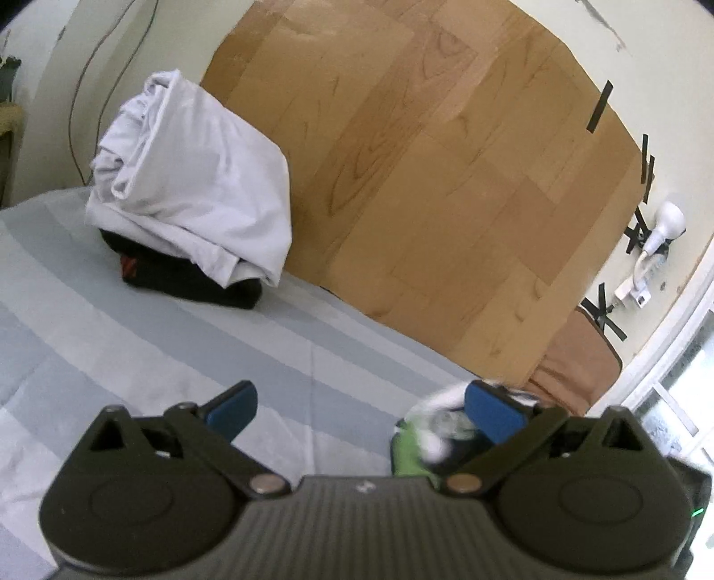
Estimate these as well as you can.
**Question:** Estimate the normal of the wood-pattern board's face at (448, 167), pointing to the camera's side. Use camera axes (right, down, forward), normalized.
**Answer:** x=0.04, y=0.41, z=-0.91

